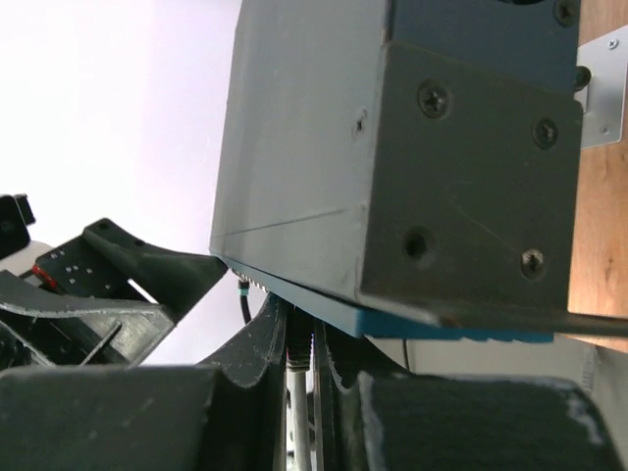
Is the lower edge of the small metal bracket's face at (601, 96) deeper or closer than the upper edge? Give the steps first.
Normal (right, down, forward): x=-0.92, y=-0.10, z=-0.37
Result: Closer.
